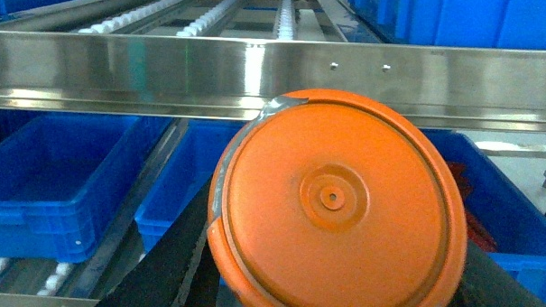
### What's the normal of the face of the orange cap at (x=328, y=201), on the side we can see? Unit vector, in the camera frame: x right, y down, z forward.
(0.01, -0.08, -1.00)

